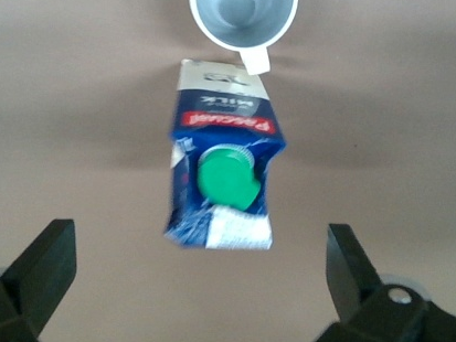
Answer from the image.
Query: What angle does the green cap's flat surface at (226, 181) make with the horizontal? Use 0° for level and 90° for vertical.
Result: 11°.
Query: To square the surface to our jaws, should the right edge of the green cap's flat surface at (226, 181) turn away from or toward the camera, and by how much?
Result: Turn it toward the camera by 7°.
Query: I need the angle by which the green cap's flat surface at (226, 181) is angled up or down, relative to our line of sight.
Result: Down by 17°.
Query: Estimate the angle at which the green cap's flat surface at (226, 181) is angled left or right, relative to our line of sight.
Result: Right by 7°.
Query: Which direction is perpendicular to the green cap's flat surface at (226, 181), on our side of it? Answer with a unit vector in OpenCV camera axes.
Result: x=0.12, y=0.26, z=-0.96
